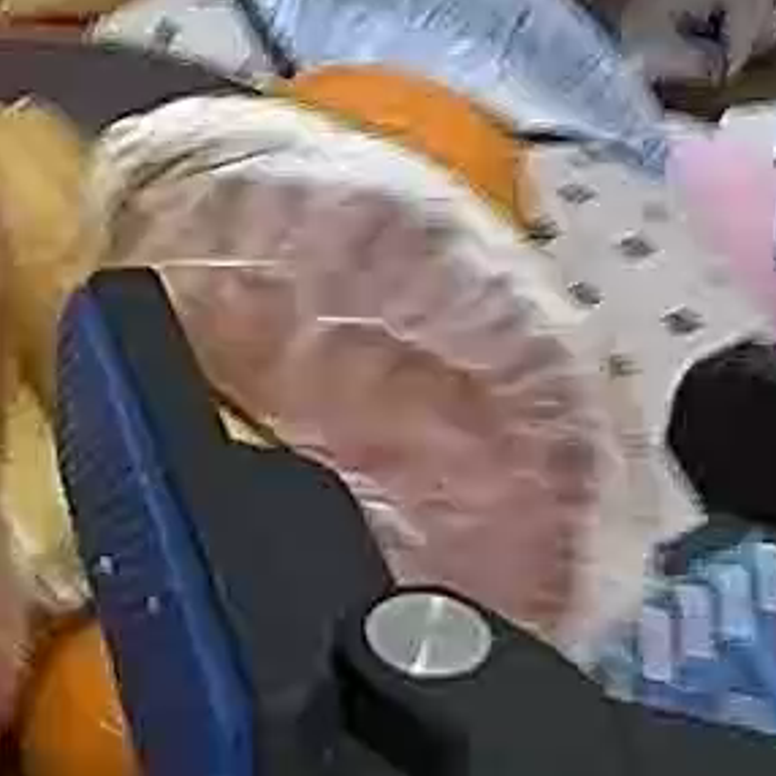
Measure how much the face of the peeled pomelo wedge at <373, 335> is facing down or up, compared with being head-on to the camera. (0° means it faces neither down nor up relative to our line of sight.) 3 deg up
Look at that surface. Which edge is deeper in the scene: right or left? The right edge
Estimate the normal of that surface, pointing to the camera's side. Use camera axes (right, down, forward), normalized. (0.16, -0.02, -0.99)
